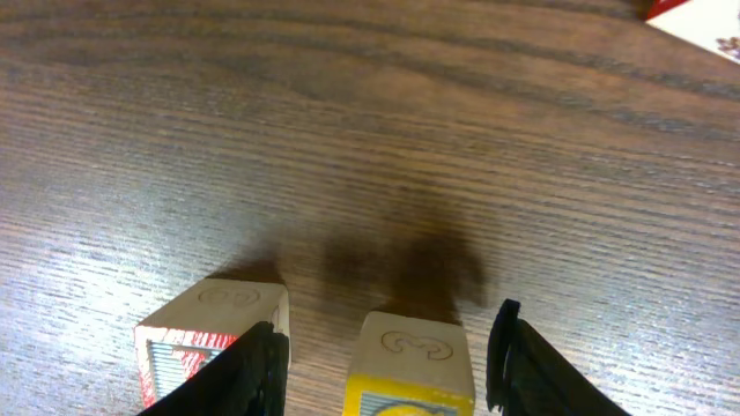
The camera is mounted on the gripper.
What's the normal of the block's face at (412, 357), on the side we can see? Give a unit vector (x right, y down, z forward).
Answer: x=0.05, y=-0.96, z=-0.26
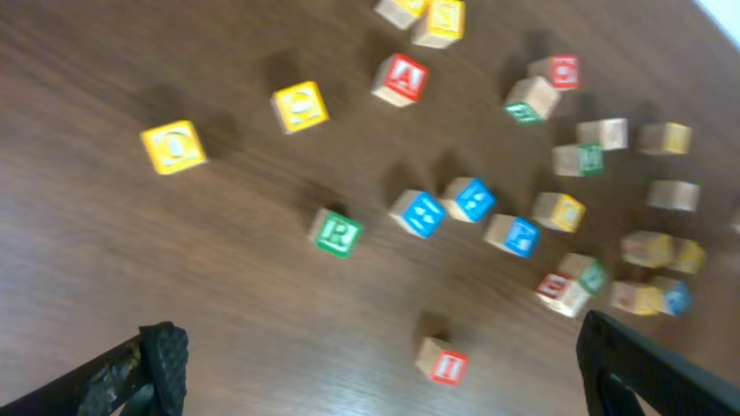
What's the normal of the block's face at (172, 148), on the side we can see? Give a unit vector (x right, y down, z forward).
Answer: x=0.32, y=0.10, z=-0.94
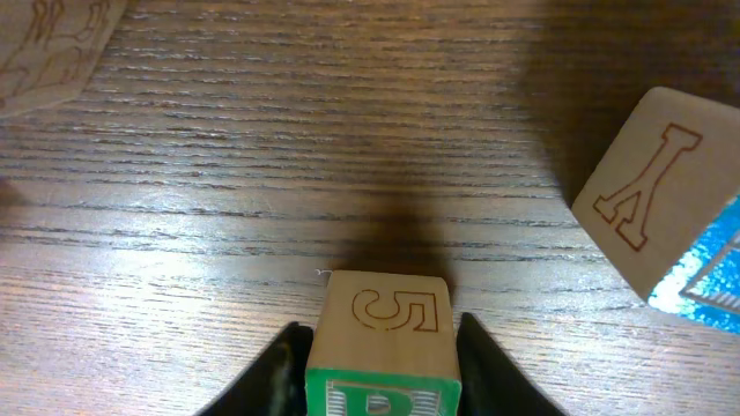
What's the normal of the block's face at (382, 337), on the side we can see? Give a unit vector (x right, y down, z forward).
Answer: x=0.02, y=-0.85, z=-0.52
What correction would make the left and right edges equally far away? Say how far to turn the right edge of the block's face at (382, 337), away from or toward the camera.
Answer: Turn it 3° toward the camera.
